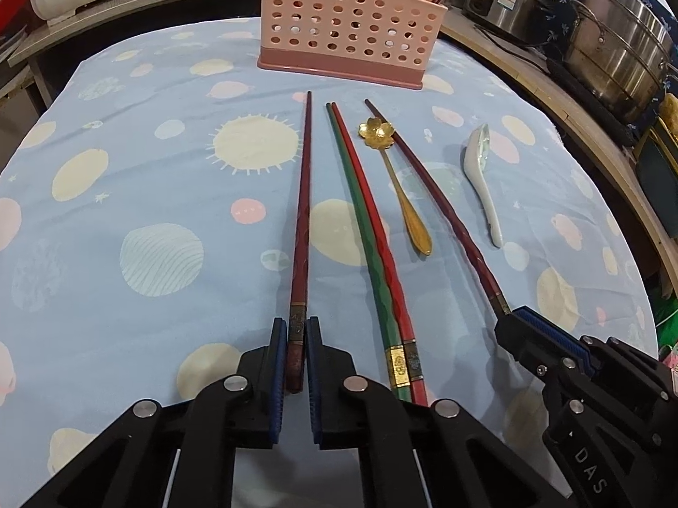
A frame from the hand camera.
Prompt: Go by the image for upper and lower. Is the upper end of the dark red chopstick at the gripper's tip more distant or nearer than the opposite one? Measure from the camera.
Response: More distant

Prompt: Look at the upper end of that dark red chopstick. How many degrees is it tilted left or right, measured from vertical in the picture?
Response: Right by 3 degrees

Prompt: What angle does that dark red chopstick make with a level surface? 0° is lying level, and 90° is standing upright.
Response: 2 degrees

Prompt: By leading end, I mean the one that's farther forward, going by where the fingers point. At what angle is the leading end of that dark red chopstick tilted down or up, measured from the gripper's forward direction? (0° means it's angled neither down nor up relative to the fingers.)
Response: Up by 41 degrees

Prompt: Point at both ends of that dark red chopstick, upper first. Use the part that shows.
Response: column 309, row 91 and column 293, row 392

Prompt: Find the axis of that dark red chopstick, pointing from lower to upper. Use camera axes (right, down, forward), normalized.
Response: x=-0.02, y=-0.84, z=0.54

